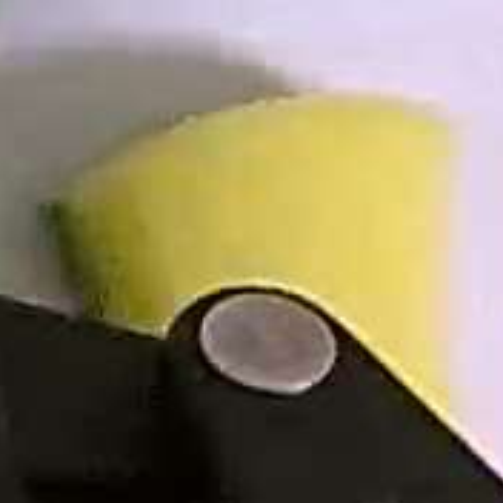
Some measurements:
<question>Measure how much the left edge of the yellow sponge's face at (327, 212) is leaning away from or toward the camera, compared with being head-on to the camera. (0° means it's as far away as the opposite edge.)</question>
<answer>32 degrees toward</answer>
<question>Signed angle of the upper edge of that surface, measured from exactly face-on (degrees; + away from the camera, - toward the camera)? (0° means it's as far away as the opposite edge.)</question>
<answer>11</answer>
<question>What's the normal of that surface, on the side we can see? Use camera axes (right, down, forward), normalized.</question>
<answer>(0.50, -0.14, -0.86)</answer>
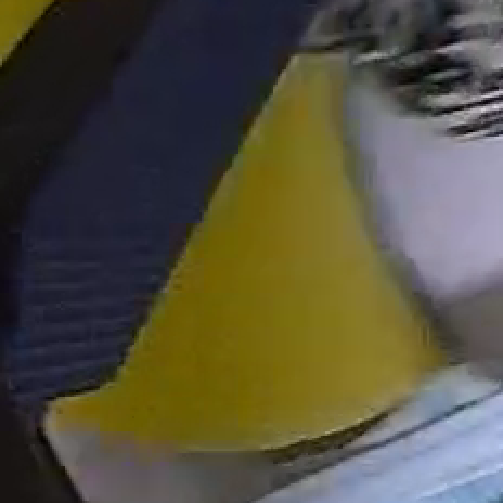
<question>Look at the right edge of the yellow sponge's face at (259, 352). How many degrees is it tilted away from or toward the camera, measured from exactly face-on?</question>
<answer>24 degrees toward</answer>
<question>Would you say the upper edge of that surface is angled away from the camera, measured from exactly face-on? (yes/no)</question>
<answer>no</answer>
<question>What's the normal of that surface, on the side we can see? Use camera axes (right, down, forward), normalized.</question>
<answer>(-0.39, 0.19, -0.90)</answer>
